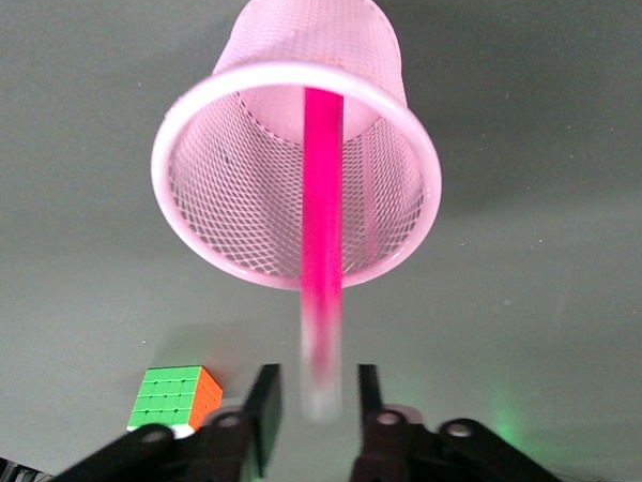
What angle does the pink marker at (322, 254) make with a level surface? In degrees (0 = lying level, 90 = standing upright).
33°.
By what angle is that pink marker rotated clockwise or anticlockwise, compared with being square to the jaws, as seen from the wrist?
3° clockwise.
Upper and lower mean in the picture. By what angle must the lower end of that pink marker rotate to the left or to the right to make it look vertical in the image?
Turn it 1° right.
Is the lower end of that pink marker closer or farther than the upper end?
Farther.
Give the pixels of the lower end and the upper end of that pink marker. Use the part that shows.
(319, 421) and (325, 87)
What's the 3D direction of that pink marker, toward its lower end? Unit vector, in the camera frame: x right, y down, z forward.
(-0.02, 0.97, 0.22)
